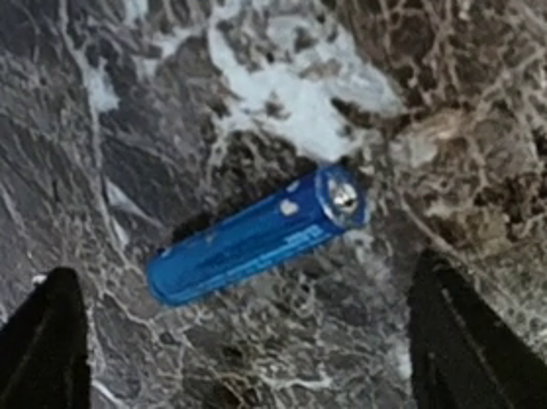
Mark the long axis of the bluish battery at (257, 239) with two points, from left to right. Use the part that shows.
(149, 286) and (361, 187)
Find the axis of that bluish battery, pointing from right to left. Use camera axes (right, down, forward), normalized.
(-0.69, 0.36, 0.63)
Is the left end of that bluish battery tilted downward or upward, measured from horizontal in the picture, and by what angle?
down by 25°
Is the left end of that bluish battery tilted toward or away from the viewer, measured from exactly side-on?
away
